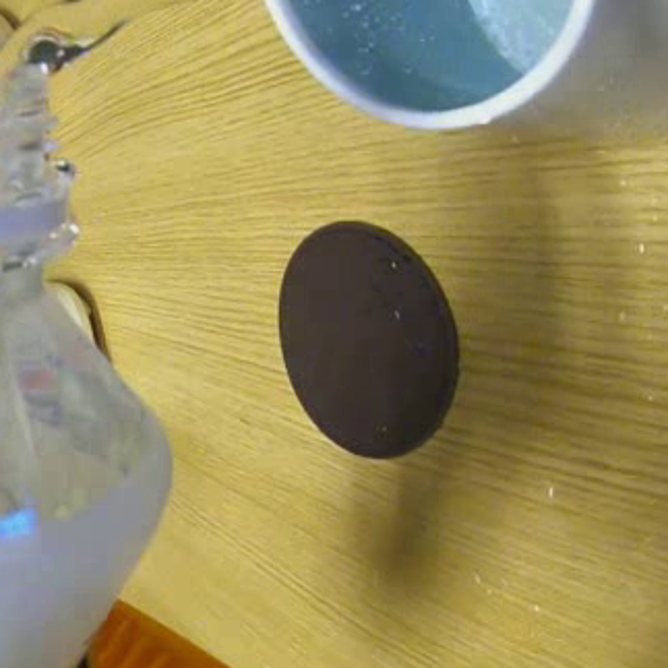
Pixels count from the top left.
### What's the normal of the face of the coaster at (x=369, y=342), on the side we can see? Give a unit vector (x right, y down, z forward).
x=-0.67, y=0.19, z=-0.72

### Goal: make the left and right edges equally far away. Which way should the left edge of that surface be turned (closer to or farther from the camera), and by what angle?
Turn it 40 deg closer to the camera

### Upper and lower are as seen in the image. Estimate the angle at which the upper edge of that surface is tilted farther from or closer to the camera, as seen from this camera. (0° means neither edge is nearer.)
15 deg closer

